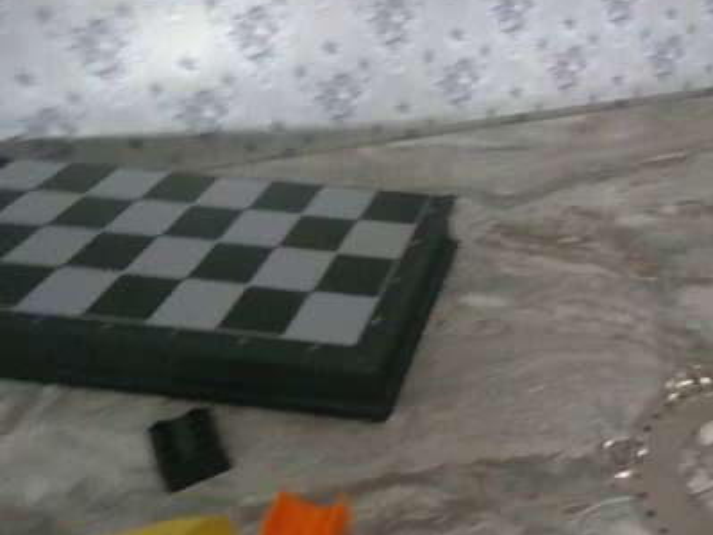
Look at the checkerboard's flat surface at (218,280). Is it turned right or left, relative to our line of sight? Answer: left
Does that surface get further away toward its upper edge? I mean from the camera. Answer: yes
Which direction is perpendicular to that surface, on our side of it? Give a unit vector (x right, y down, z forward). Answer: (-0.15, -0.80, -0.58)
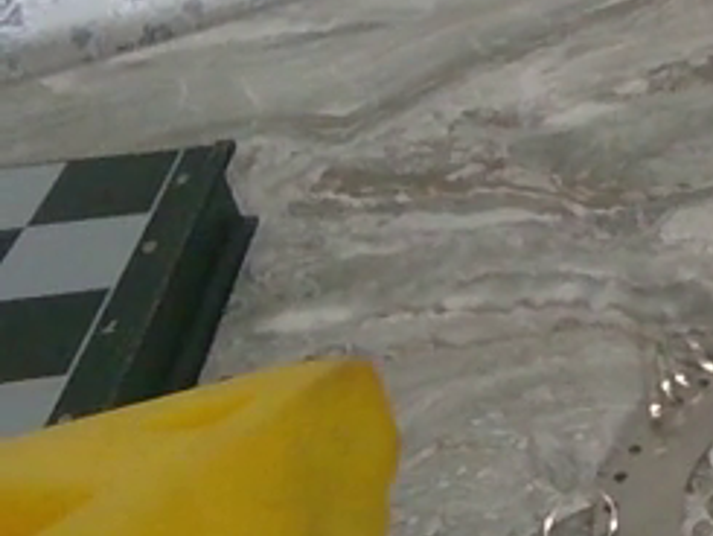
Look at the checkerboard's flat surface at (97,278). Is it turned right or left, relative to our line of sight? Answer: left
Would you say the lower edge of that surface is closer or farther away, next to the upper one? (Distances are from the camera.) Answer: closer
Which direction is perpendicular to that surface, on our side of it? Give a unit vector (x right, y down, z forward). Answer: (-0.21, -0.75, -0.62)
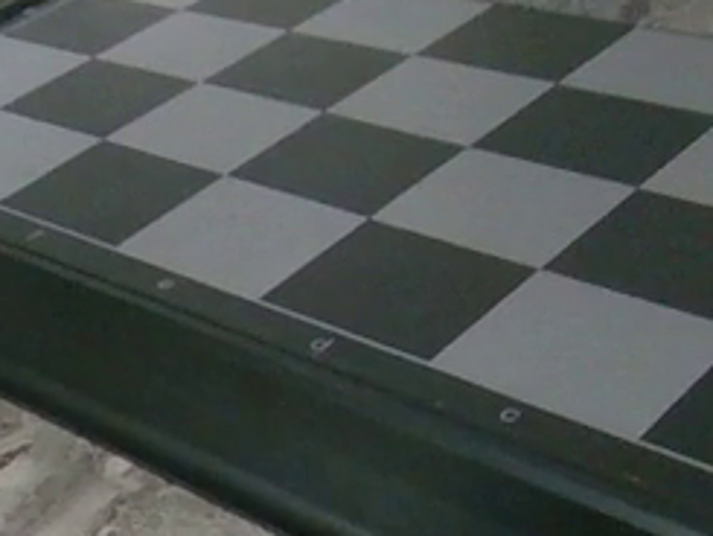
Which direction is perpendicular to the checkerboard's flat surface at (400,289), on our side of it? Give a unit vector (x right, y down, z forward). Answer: (0.06, -0.87, -0.50)
